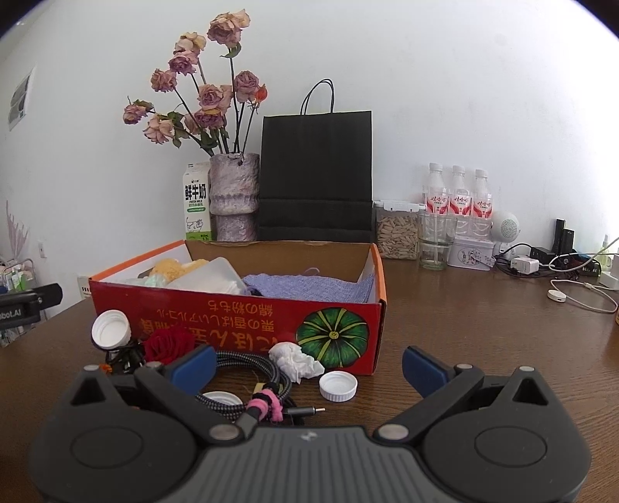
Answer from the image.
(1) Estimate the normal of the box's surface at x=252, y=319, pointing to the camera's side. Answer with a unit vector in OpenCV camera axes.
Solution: [-0.17, 0.27, -0.95]
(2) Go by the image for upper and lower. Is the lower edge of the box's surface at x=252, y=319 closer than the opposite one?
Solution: No
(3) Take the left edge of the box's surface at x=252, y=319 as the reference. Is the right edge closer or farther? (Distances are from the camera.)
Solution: Closer
